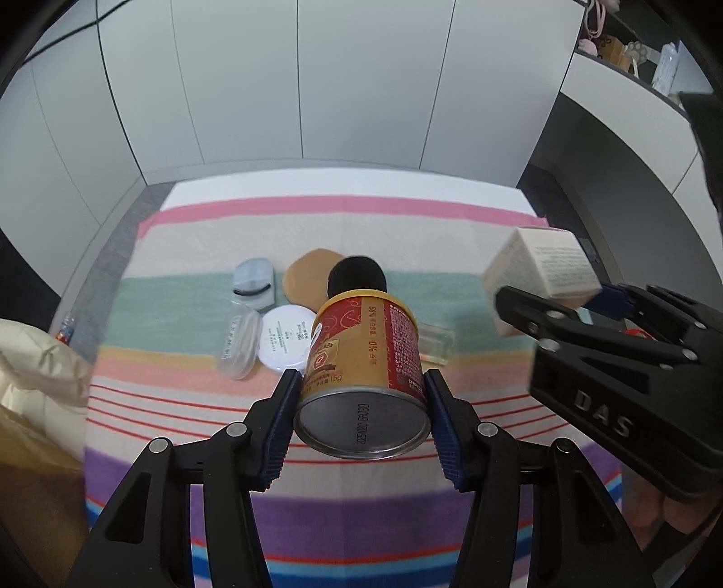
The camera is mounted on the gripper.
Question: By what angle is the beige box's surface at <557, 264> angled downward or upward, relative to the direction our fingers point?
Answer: 39 degrees up

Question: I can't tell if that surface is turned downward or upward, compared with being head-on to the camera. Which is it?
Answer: up

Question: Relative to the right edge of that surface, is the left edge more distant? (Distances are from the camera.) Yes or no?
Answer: no

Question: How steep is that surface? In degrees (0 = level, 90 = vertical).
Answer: 7 degrees

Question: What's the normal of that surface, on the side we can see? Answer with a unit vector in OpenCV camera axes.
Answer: [0.07, -0.43, -0.90]

